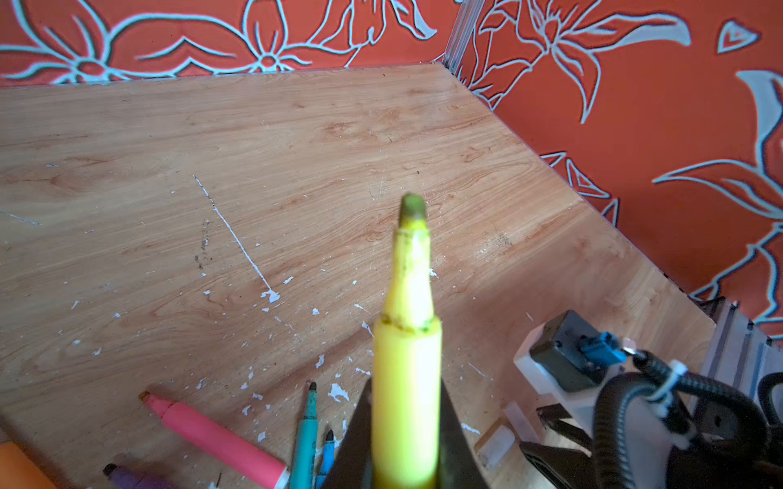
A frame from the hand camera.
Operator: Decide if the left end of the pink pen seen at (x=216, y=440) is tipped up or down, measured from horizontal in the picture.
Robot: up
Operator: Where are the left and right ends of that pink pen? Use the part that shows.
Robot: (x=140, y=394) and (x=287, y=483)
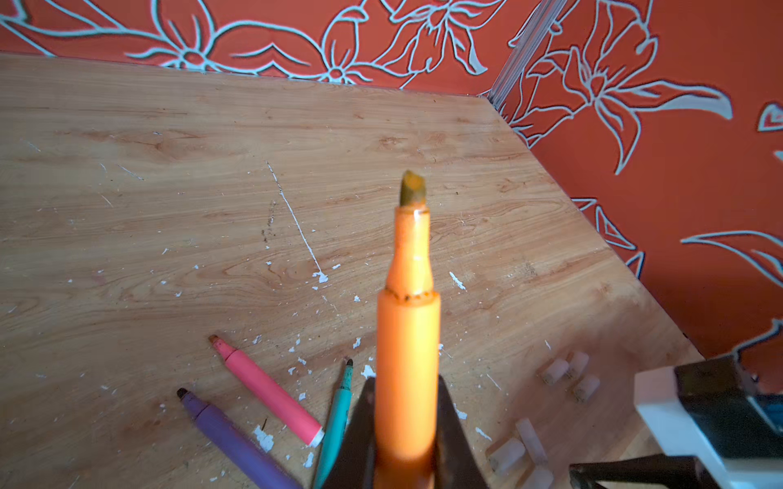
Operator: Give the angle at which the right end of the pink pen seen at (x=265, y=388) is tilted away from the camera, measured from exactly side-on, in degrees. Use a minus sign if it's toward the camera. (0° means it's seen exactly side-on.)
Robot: -9
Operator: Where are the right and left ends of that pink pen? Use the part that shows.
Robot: (x=320, y=441) and (x=211, y=335)
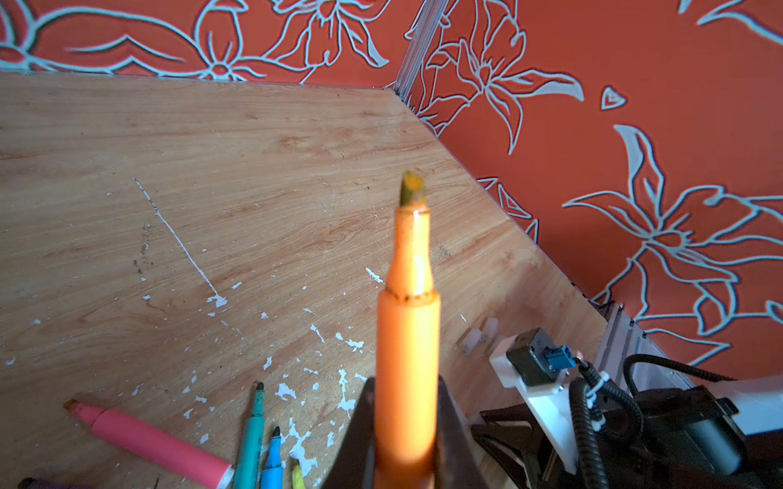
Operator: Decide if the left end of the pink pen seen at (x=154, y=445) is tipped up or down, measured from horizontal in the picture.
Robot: up
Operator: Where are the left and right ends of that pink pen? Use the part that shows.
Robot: (x=64, y=404) and (x=230, y=480)
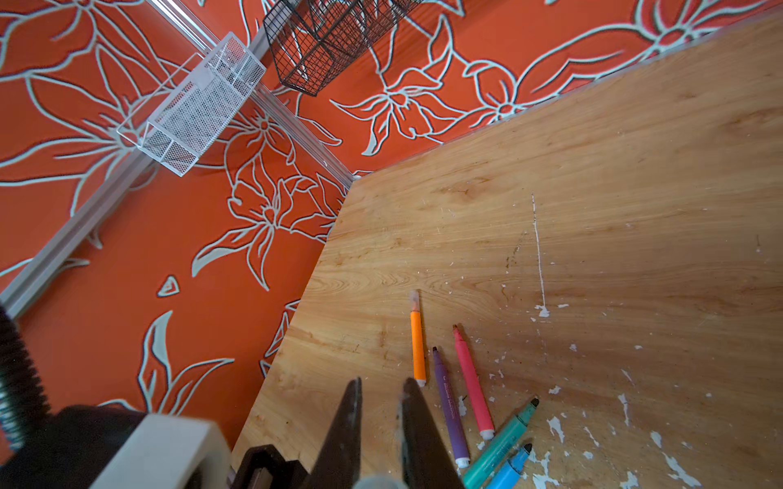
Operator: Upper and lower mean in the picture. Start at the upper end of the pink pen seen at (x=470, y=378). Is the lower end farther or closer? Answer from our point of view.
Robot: closer
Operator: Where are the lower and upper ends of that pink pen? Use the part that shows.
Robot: (x=489, y=439) and (x=454, y=325)
